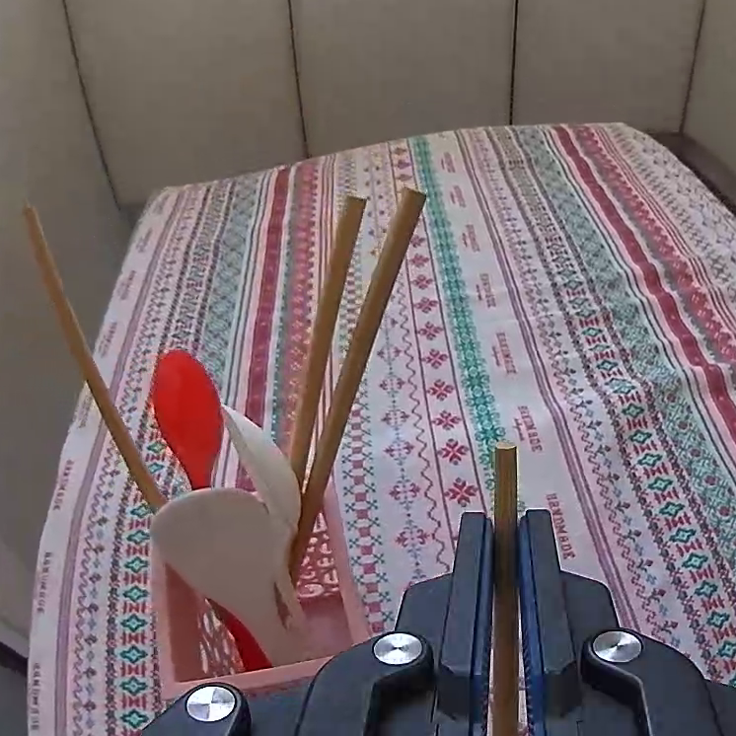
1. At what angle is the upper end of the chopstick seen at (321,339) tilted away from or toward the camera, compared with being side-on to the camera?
Toward the camera by 10°.
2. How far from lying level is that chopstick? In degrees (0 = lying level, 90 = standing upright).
51°.
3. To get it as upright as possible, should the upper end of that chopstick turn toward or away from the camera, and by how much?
Turn it toward the camera by 31°.
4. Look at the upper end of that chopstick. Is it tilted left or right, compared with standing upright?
Right.
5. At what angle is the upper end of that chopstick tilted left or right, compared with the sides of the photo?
Right by 12°.
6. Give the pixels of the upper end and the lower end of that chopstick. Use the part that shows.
(356,195) and (293,483)
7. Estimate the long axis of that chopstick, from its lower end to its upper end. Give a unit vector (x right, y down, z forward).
(0.22, -0.96, -0.19)
